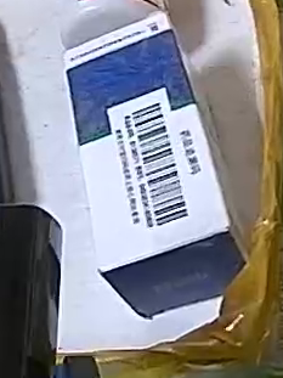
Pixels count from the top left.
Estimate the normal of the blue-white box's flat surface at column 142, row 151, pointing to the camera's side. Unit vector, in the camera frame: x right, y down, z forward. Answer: (-0.33, -0.48, -0.81)
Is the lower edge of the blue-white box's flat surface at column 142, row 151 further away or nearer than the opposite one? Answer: nearer
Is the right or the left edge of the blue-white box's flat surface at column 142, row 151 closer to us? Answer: right
